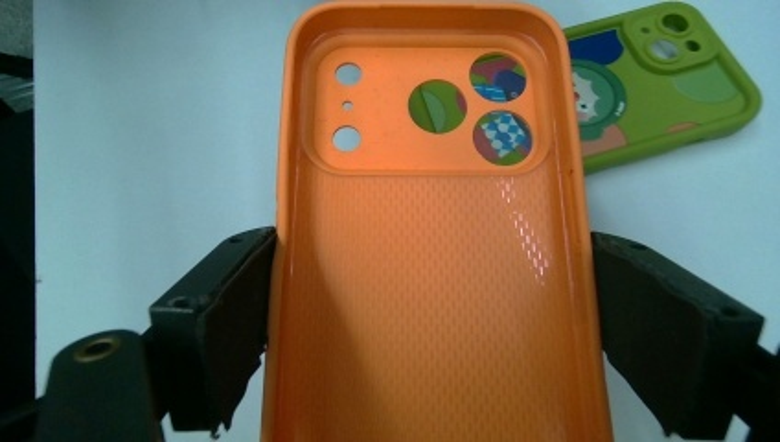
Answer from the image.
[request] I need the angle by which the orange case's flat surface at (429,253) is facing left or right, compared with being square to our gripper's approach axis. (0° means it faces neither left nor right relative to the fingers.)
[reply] left by 1°
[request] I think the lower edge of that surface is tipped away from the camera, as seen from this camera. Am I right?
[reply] no
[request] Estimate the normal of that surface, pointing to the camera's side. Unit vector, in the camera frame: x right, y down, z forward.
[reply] [-0.01, -0.23, -0.97]
